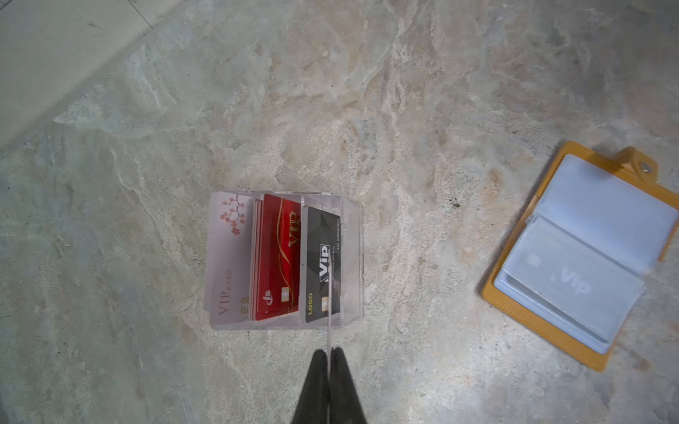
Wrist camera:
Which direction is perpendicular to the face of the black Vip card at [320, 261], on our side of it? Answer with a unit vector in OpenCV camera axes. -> [0.86, -0.09, -0.49]
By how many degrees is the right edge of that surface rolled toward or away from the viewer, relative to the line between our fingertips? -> 56° away.
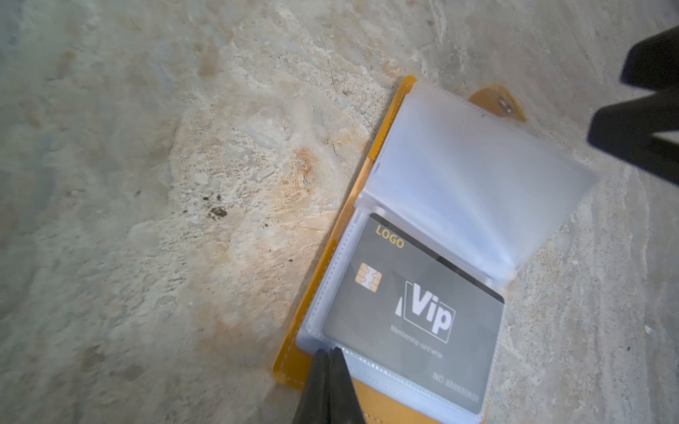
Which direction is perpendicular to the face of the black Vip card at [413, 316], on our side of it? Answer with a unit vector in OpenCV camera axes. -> [0.34, -0.22, -0.92]
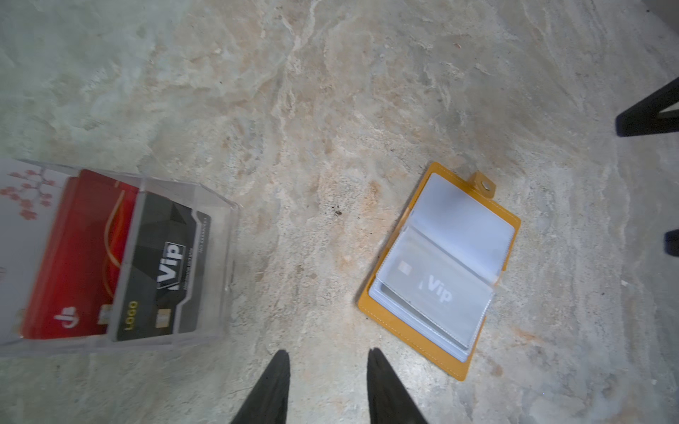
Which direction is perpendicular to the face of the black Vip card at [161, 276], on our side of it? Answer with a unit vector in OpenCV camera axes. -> [0.95, -0.11, -0.28]
